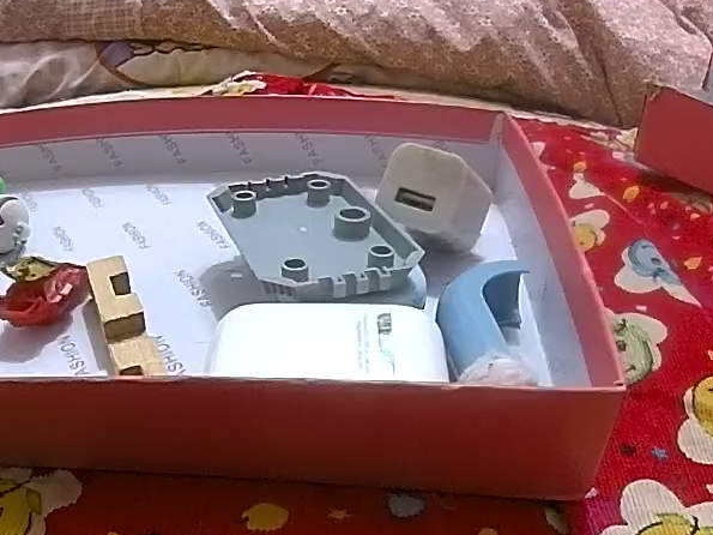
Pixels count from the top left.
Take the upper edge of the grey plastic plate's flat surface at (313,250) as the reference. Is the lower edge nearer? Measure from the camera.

Yes

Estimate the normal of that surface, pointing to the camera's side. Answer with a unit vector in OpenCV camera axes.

(0.09, -0.91, -0.41)

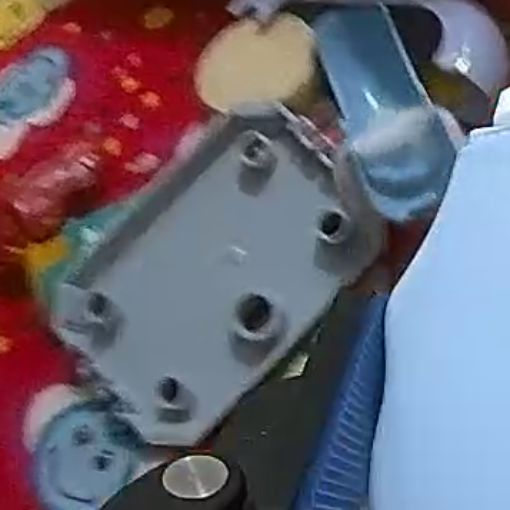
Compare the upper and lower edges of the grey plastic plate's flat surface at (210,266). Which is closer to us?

The lower edge

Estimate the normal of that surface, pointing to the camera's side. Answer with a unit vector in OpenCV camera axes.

(-0.36, -0.34, -0.87)

